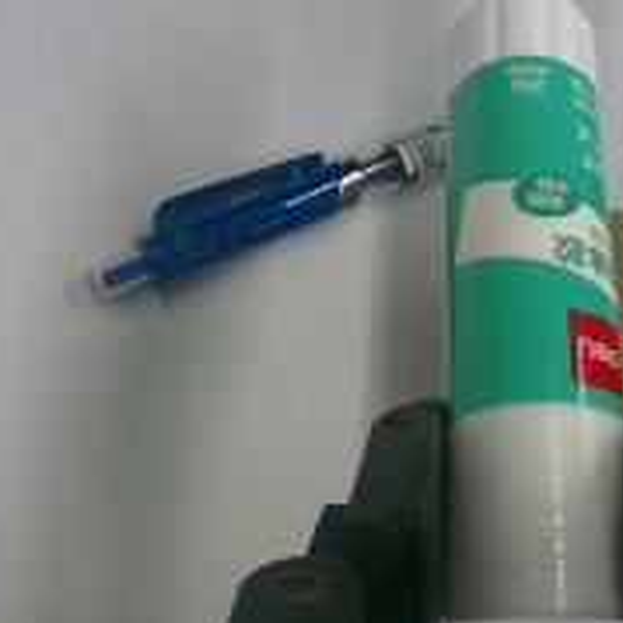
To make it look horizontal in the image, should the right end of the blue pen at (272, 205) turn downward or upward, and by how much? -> turn it 20° down
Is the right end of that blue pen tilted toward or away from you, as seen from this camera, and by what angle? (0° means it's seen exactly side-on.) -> 28° away
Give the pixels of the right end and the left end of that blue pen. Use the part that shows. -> (449, 140) and (85, 275)
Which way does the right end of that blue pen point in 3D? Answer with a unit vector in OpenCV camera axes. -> [0.81, -0.39, 0.43]
